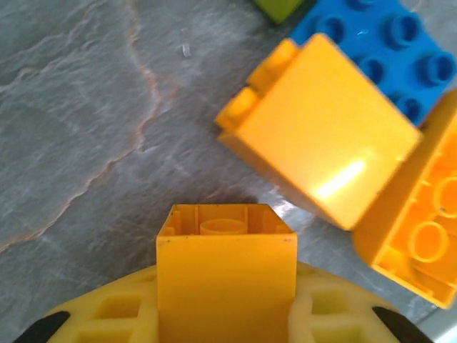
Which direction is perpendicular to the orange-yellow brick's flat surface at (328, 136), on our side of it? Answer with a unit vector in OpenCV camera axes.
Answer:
[0.17, 0.08, -0.98]
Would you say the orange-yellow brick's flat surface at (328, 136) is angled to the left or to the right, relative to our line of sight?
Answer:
To the right
